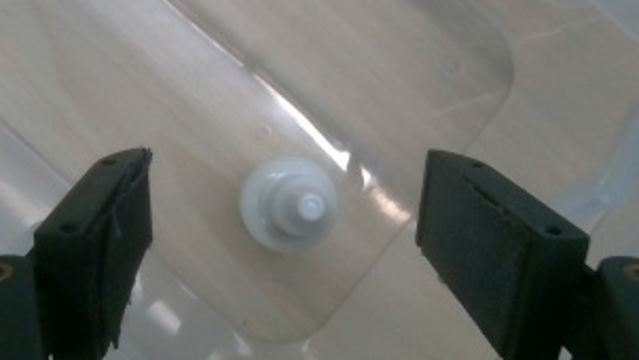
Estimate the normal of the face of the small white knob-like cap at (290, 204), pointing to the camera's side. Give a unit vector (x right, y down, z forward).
x=0.23, y=-0.02, z=-0.97

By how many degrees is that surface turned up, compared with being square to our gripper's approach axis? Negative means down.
22

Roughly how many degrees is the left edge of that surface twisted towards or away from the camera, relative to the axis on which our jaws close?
Towards the camera by 3 deg.

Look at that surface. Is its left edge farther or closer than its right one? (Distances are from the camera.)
Closer.

